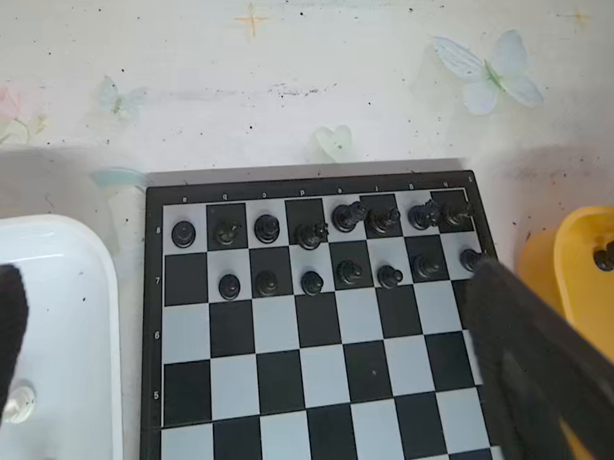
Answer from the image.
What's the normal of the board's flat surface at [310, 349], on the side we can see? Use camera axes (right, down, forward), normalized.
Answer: [0.24, -0.13, -0.96]
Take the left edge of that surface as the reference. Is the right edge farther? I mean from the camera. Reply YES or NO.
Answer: YES
